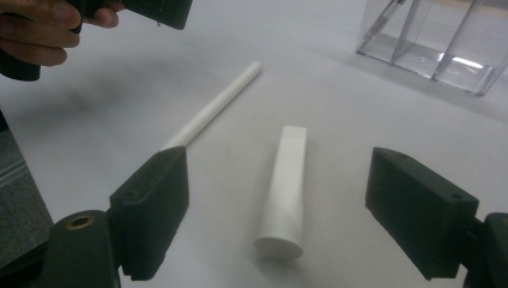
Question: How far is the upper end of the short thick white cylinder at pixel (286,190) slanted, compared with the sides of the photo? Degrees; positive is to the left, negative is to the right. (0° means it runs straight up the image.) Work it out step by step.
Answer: Ends: upper (294,127); lower (278,257)
Result: -7

